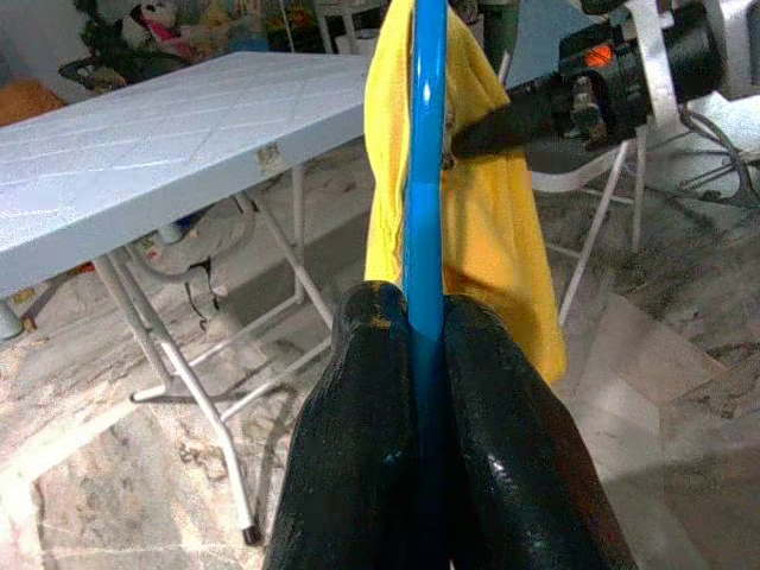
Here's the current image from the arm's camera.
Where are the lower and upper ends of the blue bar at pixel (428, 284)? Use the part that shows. (432, 568) and (422, 0)
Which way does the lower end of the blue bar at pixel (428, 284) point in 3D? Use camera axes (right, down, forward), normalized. x=-0.03, y=0.91, z=-0.42
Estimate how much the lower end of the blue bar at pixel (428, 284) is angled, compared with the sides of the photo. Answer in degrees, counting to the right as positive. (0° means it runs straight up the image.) 1
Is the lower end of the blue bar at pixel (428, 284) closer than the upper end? yes
